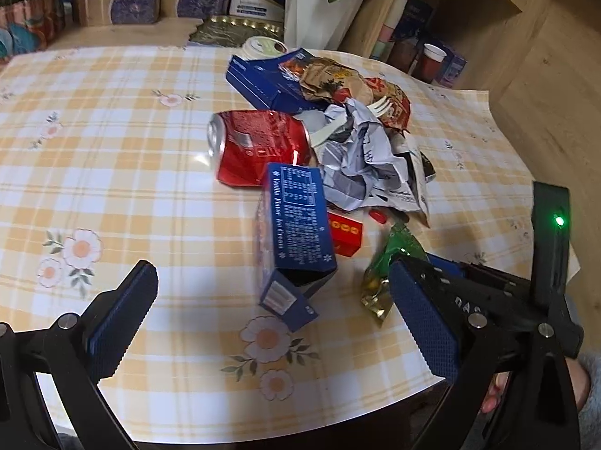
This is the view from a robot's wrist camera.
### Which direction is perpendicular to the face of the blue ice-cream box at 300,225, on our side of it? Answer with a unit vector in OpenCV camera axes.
[0.35, -0.49, -0.80]

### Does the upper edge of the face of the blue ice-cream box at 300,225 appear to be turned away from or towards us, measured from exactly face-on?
away

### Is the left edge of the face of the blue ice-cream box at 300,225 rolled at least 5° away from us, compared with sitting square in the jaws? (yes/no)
no

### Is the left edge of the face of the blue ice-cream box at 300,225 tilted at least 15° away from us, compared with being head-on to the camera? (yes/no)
no

